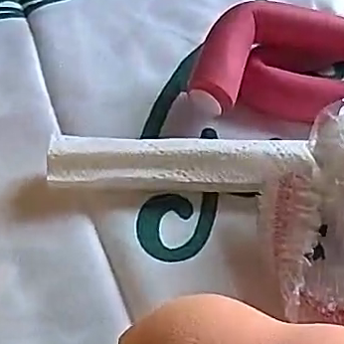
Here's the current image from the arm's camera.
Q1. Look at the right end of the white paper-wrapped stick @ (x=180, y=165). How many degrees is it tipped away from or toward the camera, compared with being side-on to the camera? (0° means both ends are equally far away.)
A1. away by 4°

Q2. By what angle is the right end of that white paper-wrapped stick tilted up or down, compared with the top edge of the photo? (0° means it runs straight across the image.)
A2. 0°

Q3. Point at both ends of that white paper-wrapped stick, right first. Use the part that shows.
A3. (x=313, y=166) and (x=46, y=166)

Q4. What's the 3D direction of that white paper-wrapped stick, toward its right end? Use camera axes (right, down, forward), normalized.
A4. x=1.00, y=0.00, z=0.06

